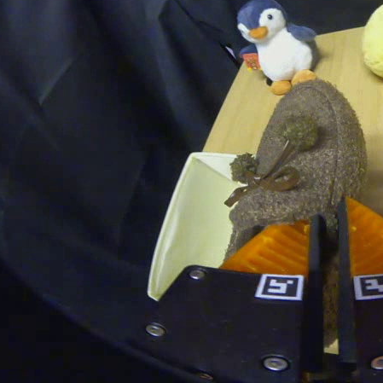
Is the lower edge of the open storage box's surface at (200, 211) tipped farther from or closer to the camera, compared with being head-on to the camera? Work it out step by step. Normal (right, down, forward): (0.57, 0.12, -0.81)
Result: farther
